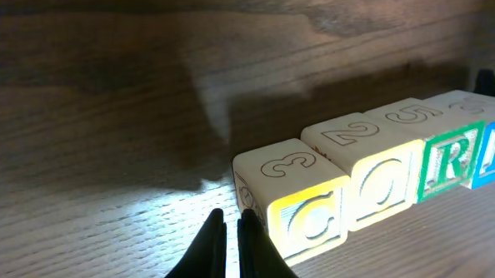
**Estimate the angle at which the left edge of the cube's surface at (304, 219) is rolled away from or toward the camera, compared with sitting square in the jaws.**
toward by 19 deg

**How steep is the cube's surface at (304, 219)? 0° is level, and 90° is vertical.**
5 deg

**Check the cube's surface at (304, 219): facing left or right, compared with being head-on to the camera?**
right

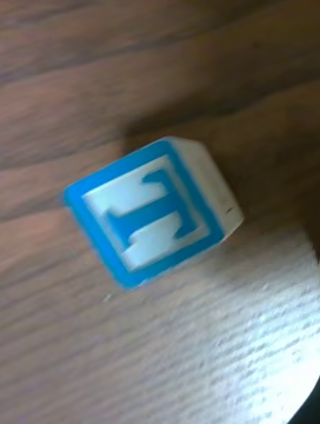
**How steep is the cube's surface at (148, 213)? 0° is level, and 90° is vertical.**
0 deg

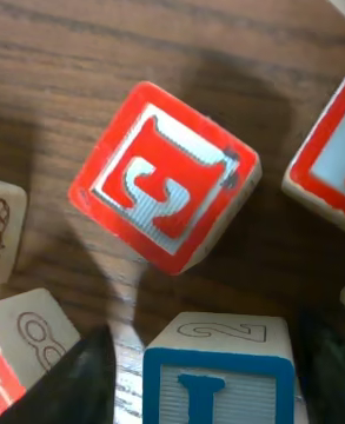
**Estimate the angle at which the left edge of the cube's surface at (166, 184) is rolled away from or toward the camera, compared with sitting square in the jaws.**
away by 11 deg

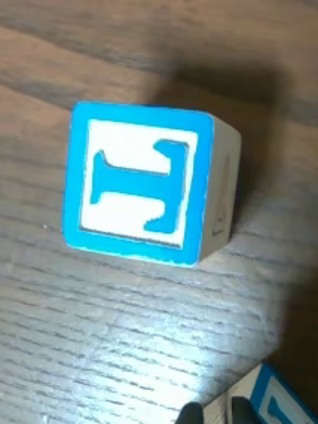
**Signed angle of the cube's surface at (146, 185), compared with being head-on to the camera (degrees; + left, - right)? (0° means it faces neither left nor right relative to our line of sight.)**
21

